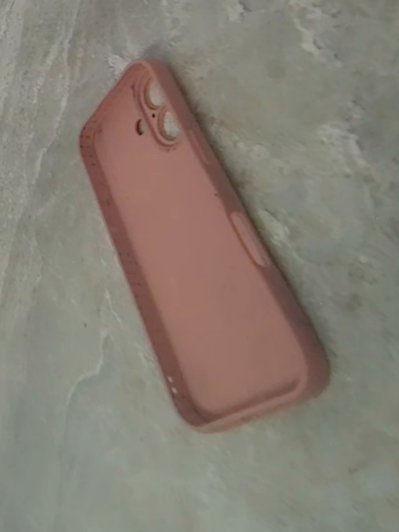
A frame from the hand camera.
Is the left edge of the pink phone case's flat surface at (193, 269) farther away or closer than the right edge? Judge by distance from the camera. Farther away
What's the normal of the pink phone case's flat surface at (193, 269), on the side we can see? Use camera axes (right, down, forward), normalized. (-0.74, 0.03, -0.68)
